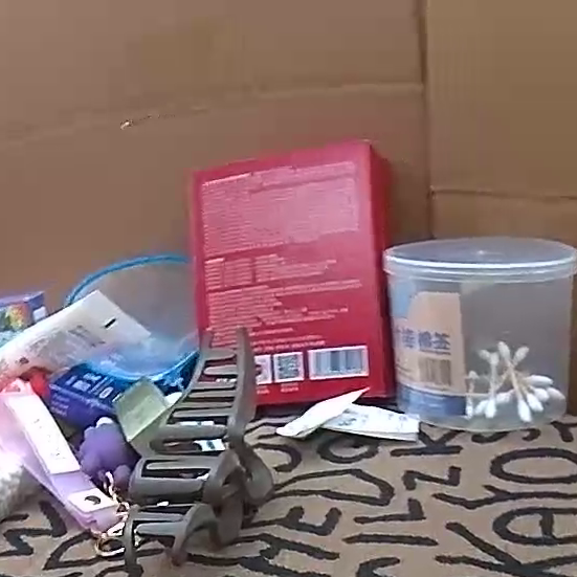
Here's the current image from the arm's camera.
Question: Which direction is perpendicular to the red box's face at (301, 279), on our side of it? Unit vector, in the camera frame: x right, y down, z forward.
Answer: x=-0.35, y=-0.10, z=-0.93

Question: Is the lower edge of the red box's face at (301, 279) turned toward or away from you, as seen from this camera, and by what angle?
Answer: 7° toward me

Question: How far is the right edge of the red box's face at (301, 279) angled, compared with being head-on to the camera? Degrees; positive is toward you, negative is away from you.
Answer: 20

